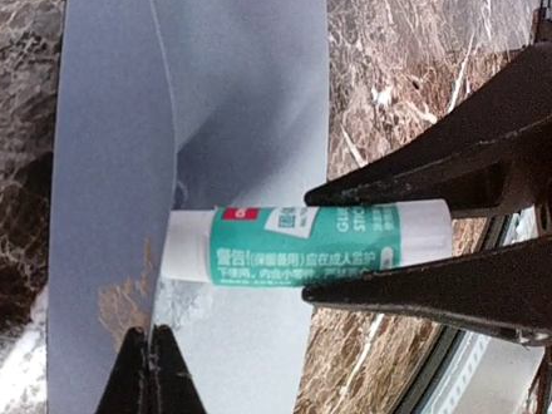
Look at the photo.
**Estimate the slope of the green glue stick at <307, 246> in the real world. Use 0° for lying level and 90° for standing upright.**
50 degrees

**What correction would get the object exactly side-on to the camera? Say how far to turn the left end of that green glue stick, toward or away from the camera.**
turn it toward the camera by 6 degrees

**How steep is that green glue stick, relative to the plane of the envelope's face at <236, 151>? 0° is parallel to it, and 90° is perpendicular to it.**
50 degrees

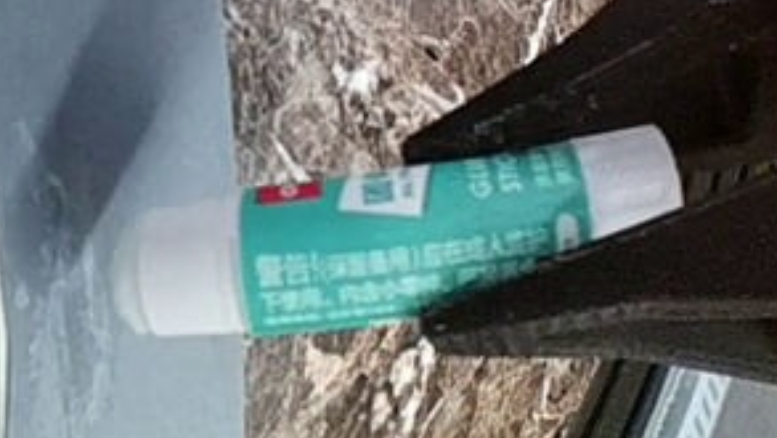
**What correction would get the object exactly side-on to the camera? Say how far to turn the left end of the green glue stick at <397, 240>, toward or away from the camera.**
0 degrees

